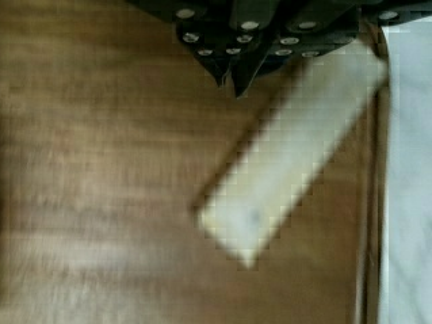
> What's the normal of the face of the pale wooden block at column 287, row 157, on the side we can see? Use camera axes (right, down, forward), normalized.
x=0.19, y=-0.08, z=-0.98
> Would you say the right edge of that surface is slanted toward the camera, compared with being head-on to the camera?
No
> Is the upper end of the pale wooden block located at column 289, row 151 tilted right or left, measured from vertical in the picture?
Right
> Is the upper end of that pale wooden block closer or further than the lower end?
Further
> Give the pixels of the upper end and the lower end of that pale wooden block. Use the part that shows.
column 365, row 44 and column 222, row 247
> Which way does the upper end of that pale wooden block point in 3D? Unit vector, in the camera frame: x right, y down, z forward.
x=0.57, y=-0.80, z=0.18
